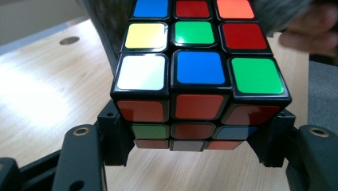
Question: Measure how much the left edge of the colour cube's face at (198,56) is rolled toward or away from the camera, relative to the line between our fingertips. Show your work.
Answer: Normal (right, down, forward): (-0.02, -0.47, -0.88)
Line between the fingertips: (1.00, 0.00, 0.00)
Result: away by 1°

